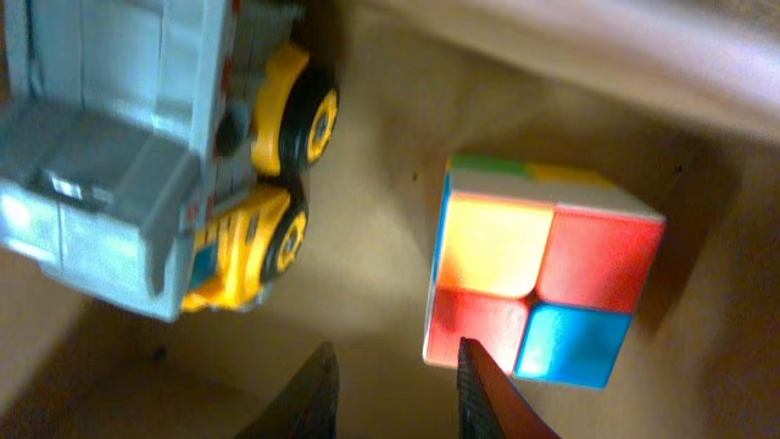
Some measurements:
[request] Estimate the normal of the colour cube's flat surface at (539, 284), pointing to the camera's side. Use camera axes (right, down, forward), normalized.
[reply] (-0.07, 0.31, -0.95)
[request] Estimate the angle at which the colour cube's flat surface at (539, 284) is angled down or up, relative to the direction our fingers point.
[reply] Up by 7°.
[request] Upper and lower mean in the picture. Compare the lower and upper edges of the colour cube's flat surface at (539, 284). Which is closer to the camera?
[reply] The upper edge.
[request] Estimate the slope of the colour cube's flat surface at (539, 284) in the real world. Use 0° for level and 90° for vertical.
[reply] 5°.
